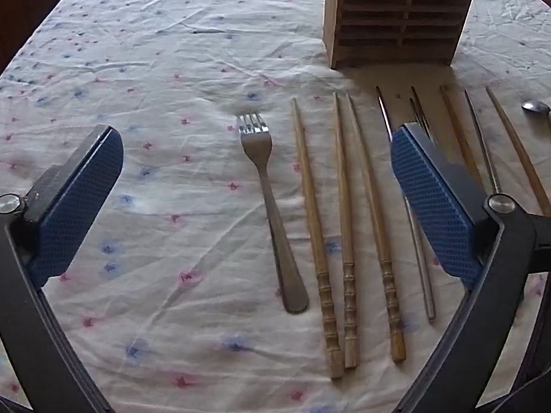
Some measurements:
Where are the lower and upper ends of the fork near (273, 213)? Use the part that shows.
(298, 313) and (248, 111)
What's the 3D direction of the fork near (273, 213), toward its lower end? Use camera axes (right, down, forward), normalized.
(0.22, 0.88, -0.42)
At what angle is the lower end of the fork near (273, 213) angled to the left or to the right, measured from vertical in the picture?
To the right by 14 deg
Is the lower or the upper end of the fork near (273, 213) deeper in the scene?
The upper end
